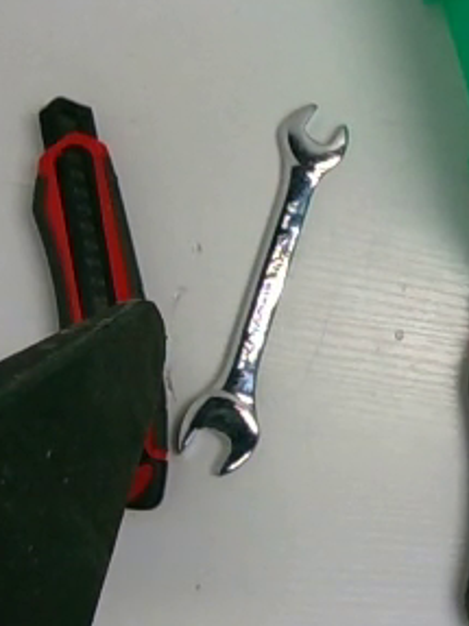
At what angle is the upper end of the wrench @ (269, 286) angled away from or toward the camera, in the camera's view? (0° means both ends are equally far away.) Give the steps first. Ends: upper (326, 109); lower (209, 472)
Axis, lower to upper (right, down, forward): x=0.30, y=-0.95, z=0.08
Result: 7 degrees away
